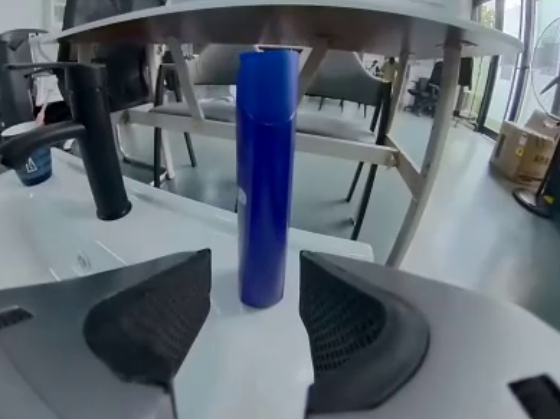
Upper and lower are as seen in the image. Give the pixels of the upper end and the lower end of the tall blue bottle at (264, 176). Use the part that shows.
(267, 48) and (260, 309)
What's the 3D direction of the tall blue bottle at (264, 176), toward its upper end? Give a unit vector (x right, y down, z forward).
[0.06, -0.82, -0.57]
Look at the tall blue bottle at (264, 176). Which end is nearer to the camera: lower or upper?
The upper end
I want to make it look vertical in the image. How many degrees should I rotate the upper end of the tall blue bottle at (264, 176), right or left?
Turn it 2 degrees left
